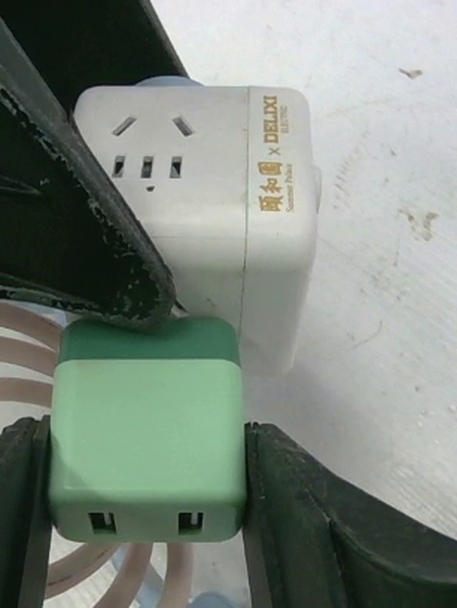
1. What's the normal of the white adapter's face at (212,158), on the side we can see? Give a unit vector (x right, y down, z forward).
(0.06, -0.58, -0.81)
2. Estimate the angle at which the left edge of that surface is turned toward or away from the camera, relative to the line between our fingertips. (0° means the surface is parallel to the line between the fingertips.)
2 degrees away
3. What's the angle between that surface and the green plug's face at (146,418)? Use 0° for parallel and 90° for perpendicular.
1 degree
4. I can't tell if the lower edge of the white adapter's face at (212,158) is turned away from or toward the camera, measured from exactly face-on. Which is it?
toward
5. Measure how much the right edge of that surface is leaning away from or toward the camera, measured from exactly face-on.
3 degrees away
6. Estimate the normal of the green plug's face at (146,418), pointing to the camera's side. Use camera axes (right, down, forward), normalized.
(0.08, -0.59, -0.81)
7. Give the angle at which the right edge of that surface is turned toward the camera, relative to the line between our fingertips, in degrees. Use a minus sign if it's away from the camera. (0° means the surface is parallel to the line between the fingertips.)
1
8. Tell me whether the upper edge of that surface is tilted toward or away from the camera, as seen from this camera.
away
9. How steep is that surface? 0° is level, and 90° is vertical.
18 degrees
